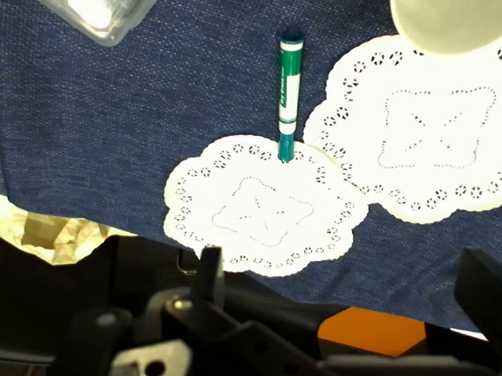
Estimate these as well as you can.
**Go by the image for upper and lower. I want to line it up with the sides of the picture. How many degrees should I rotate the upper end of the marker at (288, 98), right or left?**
Turn it left by 3°

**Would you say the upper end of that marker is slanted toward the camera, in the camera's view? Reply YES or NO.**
YES

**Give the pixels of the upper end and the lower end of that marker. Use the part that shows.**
(292, 31) and (285, 161)

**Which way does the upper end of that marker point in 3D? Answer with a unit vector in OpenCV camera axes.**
(-0.02, -0.70, -0.71)

